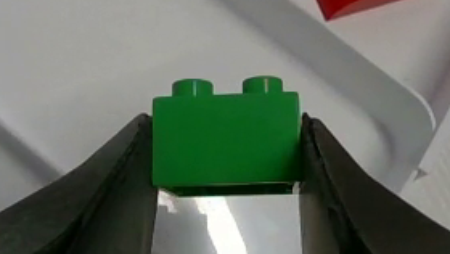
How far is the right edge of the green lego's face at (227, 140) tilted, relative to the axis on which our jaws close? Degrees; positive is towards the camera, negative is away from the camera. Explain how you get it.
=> Normal (right, down, forward): [-0.07, -0.18, -0.98]
Line between the fingertips: [1.00, 0.01, -0.05]
Result: 1
